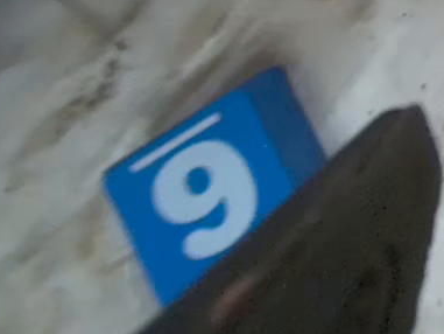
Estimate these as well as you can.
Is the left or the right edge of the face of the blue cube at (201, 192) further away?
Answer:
Left.
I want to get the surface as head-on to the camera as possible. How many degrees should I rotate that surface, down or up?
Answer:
Turn it up by 18 degrees.
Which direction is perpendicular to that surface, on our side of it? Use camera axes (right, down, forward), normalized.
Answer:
[-0.45, 0.25, -0.86]
